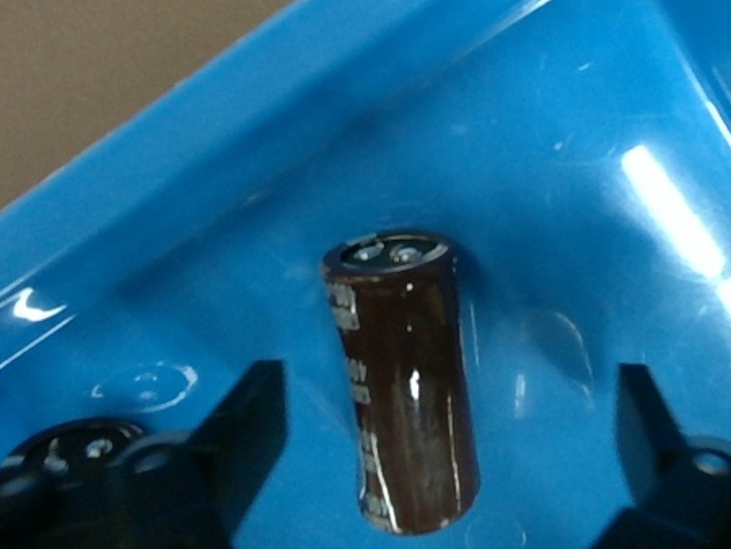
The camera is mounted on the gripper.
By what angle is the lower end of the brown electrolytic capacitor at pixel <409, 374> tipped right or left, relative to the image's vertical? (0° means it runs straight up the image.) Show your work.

Ends: lower <421, 535>; upper <398, 232>
Result: 4 degrees right

